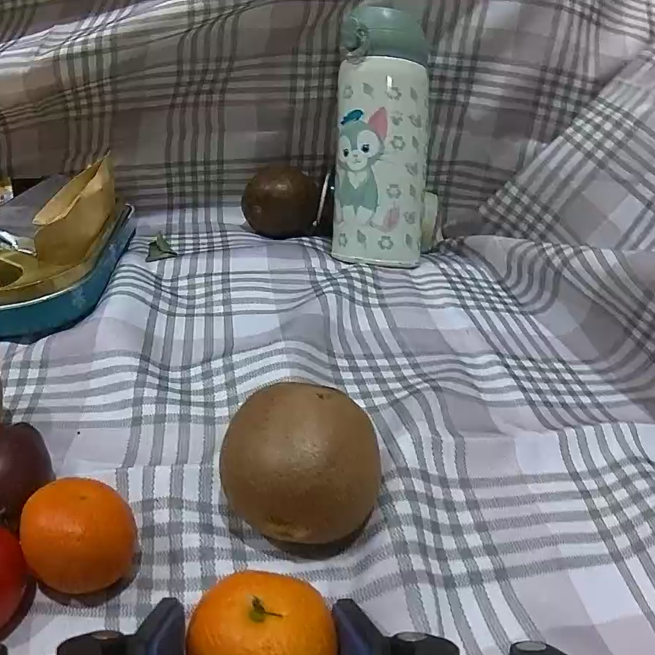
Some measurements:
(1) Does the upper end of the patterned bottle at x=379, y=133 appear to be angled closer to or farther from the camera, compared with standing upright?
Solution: Farther from the camera
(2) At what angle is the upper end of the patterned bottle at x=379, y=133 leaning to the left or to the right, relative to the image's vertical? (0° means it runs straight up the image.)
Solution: To the right by 3 degrees
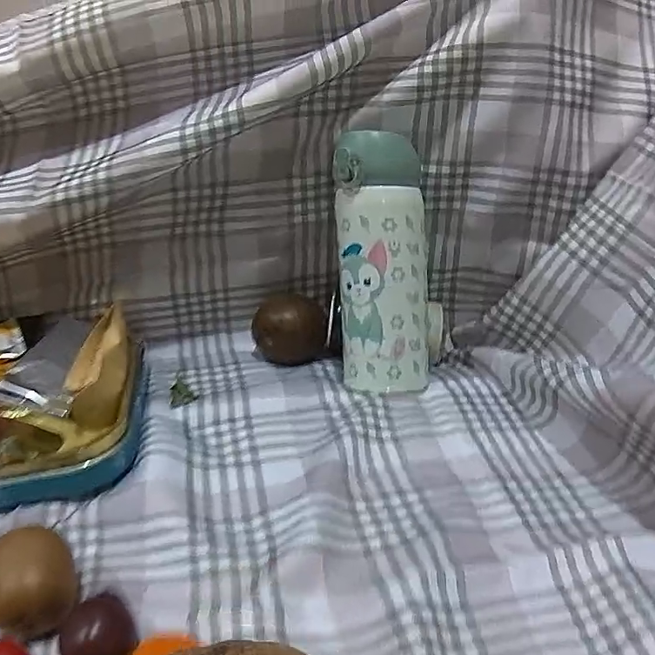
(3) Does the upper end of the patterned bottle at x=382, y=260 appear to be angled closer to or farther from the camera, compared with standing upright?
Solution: Farther from the camera
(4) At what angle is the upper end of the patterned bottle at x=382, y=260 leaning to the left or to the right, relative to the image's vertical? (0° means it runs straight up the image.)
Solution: To the left by 4 degrees
